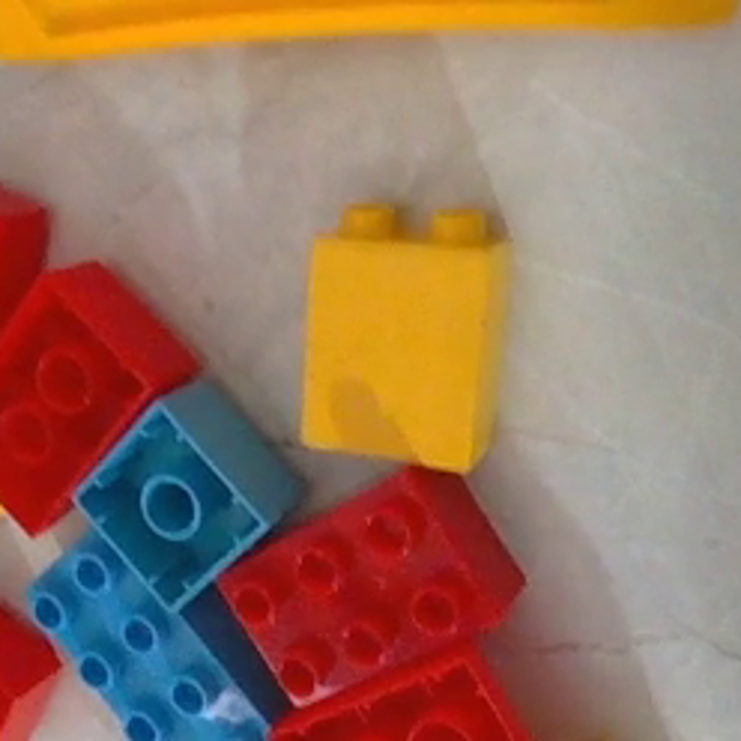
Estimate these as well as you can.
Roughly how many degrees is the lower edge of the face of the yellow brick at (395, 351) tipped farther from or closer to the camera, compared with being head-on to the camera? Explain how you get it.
Normal (right, down, forward): x=-0.34, y=0.20, z=-0.92
Result: farther from the camera by 11°
